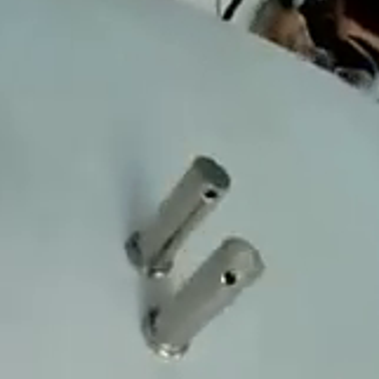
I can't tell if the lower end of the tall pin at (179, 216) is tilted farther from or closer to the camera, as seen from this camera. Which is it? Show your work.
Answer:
Ends: lower (138, 267); upper (219, 165)
Axis, upper to lower (right, down, forward): x=-0.52, y=0.67, z=0.54
Result: Farther from the camera.
